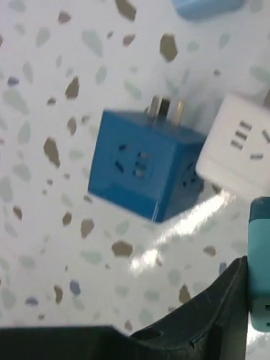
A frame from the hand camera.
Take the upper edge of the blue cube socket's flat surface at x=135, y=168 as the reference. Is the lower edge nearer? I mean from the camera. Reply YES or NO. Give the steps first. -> Normal (right, down, forward): (-0.55, 0.16, -0.82)
Result: NO
